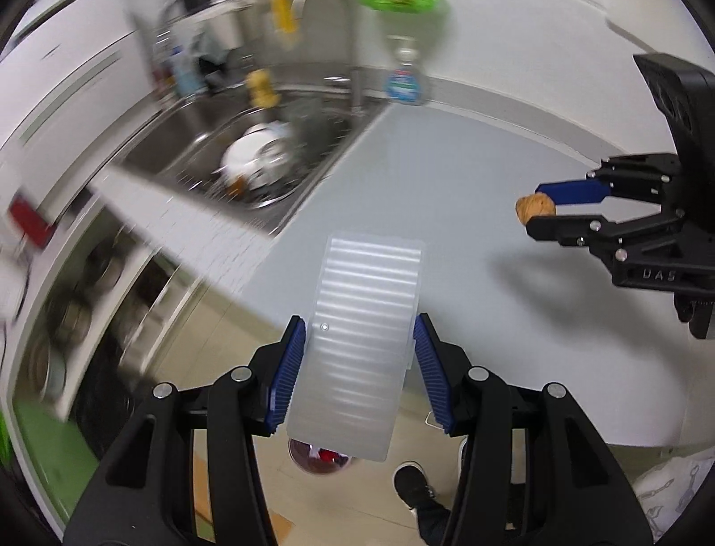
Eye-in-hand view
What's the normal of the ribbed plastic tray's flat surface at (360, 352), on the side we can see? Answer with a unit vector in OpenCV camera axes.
x=-0.07, y=-0.24, z=-0.97
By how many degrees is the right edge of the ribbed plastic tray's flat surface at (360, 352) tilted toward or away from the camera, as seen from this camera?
Toward by 3°.
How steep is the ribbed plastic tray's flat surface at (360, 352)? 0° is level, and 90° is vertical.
15°.
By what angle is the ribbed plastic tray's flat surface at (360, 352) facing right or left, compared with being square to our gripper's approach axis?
Left by 6°.
